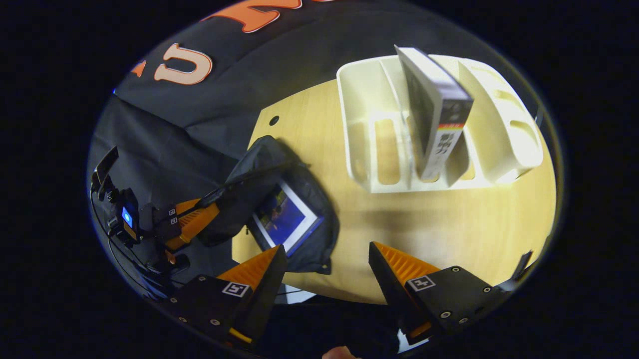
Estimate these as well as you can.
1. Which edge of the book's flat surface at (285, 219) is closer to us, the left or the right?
Right.
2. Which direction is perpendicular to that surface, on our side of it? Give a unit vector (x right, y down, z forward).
[-0.53, -0.21, -0.82]
